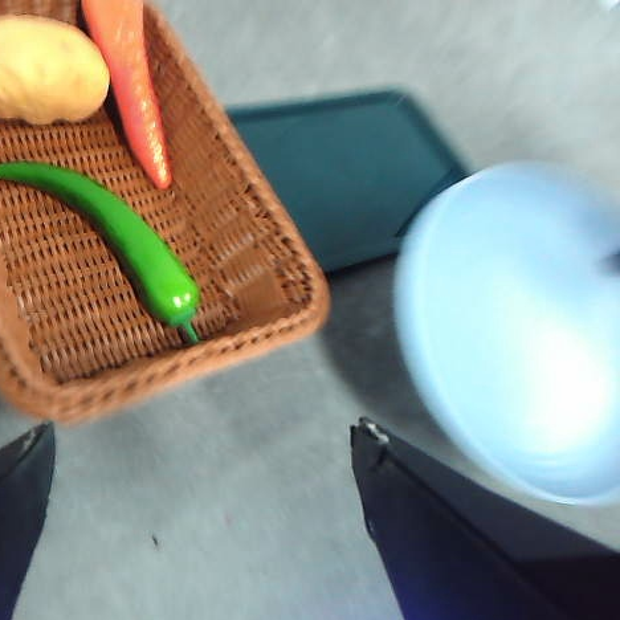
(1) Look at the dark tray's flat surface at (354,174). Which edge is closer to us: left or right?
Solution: left
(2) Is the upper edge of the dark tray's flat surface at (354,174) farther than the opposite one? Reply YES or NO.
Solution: YES
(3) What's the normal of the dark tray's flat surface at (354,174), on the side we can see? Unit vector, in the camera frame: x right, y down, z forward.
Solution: x=0.43, y=-0.48, z=-0.77
